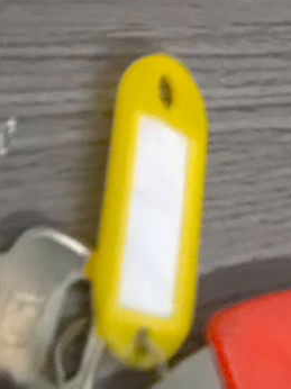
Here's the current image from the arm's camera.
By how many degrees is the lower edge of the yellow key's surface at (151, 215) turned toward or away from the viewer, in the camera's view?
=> toward the viewer by 6°
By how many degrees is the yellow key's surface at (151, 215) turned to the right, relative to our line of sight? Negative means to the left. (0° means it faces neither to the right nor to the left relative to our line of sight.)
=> 38
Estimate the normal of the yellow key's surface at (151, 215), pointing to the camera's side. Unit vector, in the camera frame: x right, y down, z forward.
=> (0.61, -0.10, -0.79)
